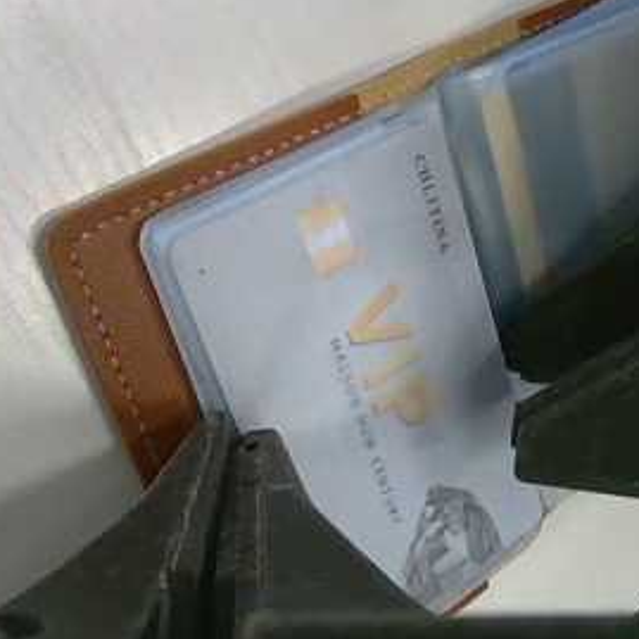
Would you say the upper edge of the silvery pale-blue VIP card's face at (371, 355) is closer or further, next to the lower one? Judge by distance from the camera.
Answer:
closer
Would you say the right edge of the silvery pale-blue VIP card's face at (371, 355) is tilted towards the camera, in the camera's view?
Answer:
no
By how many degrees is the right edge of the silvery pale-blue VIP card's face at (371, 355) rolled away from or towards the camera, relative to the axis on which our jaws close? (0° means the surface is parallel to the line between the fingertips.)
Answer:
30 degrees away
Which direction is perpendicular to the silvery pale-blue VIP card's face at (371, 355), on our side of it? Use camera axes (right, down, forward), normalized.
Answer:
x=0.54, y=0.14, z=-0.83
